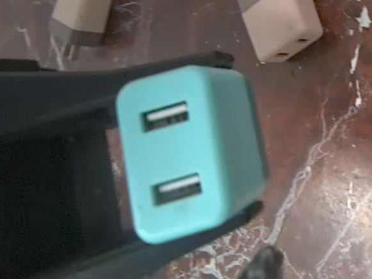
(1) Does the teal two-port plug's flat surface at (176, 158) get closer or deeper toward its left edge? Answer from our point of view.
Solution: deeper
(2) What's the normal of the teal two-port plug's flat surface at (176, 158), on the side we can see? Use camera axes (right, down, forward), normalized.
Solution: x=-0.38, y=0.08, z=-0.92
